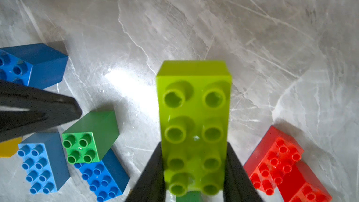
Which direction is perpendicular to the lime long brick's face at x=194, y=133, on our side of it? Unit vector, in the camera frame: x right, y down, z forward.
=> [-0.05, 0.50, -0.86]
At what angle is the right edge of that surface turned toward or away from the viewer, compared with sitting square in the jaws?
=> 2 deg away
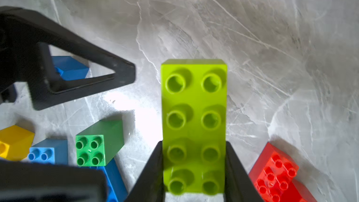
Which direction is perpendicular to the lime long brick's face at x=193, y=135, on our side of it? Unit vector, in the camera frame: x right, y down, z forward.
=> [-0.13, 0.32, -0.94]
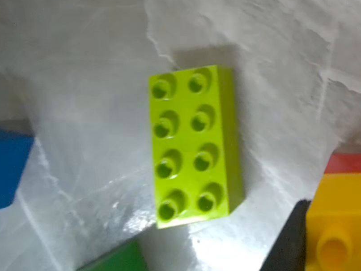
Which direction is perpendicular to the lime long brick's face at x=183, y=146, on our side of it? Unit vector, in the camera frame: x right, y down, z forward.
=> [-0.46, 0.08, -0.88]
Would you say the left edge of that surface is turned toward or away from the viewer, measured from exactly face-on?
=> away
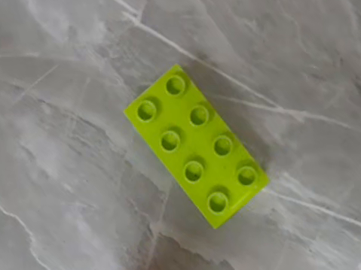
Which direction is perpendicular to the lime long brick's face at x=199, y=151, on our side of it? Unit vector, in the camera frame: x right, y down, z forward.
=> [-0.01, -0.17, -0.98]
